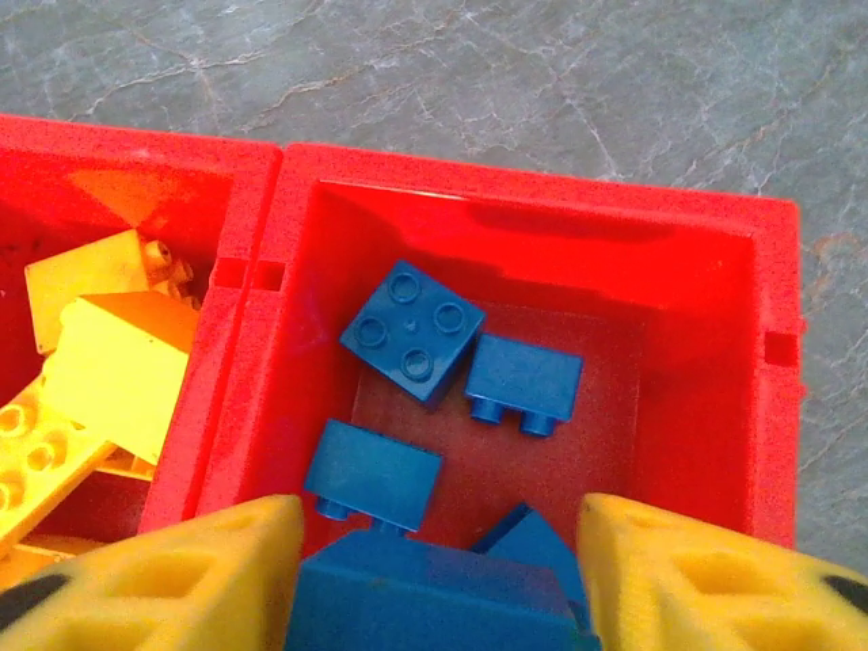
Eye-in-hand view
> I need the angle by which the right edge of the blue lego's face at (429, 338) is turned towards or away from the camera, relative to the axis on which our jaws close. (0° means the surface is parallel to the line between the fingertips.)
Towards by 3°.
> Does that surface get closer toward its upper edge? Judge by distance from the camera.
No.
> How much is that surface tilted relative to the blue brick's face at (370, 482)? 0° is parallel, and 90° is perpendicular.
4°.
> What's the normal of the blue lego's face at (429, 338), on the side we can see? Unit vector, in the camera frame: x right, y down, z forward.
[-0.06, -0.19, -0.98]
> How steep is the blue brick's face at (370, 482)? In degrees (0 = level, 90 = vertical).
5°.
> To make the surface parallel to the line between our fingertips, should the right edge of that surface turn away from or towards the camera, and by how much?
Turn it away from the camera by 6°.
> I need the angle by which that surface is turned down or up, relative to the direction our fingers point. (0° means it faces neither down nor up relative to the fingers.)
Up by 37°.
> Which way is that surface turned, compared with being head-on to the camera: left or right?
Left.
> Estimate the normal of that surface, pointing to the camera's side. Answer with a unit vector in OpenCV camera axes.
[-0.12, -0.18, -0.98]
